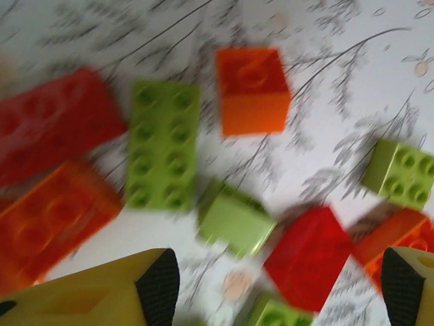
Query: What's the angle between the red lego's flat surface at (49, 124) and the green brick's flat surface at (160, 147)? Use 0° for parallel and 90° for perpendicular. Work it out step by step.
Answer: Normal (right, down, forward): x=0.09, y=0.23, z=-0.97
Other normal: x=0.09, y=0.22, z=-0.97
Result: 1 degree
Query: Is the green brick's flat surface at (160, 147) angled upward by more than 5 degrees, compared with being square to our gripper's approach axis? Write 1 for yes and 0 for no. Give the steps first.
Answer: Normal (right, down, forward): x=0.09, y=0.22, z=-0.97
Fingers: x=0.15, y=-0.49, z=0.86
Result: 1
